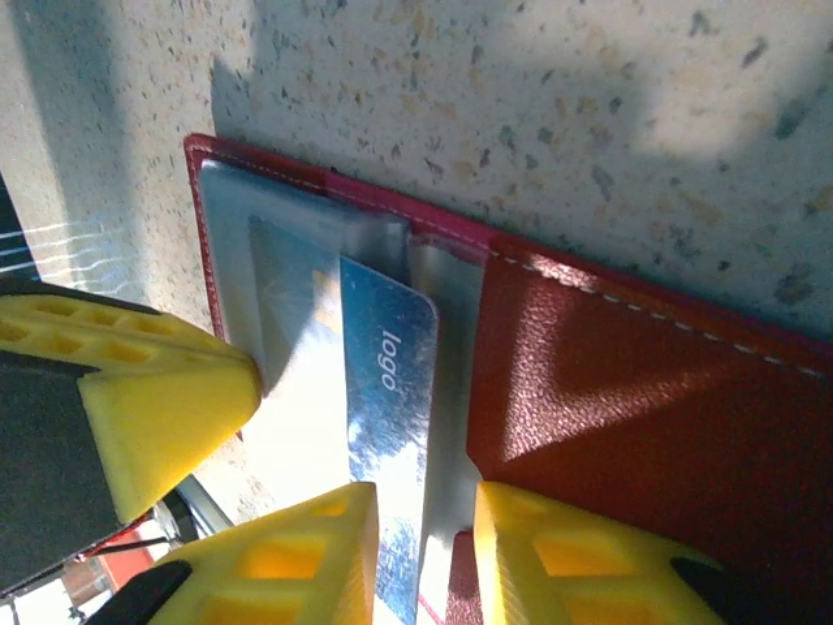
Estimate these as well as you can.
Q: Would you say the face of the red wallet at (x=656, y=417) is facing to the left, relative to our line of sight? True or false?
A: True.
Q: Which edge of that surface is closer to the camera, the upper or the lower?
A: The upper edge.
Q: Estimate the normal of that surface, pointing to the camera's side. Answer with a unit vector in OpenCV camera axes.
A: [-0.68, 0.32, -0.66]
